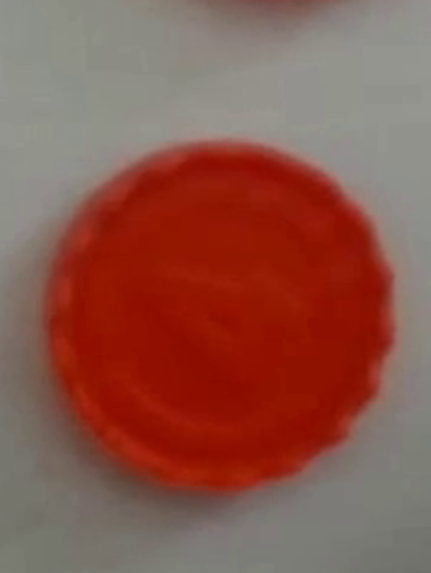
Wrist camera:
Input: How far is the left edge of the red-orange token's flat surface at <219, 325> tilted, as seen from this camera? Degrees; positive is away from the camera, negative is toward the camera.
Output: -14
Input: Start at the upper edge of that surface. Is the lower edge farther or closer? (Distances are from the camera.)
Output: farther
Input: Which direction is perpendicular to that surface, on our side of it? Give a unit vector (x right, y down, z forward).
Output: [0.24, 0.12, -0.96]
